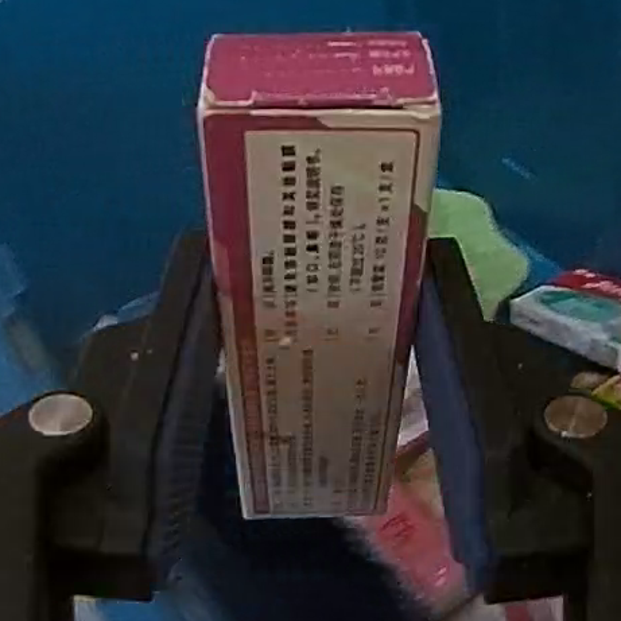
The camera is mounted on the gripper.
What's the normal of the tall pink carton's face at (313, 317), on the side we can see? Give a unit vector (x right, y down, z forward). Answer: x=0.03, y=0.66, z=-0.75
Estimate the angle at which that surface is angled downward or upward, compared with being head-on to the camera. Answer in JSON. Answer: {"direction": "down", "degrees": 42}
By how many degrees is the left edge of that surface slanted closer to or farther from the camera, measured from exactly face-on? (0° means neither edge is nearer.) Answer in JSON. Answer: {"direction": "closer", "degrees": 2}
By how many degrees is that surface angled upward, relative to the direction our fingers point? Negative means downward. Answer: -8
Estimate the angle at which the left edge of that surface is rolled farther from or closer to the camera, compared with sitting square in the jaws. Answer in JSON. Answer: {"direction": "closer", "degrees": 1}
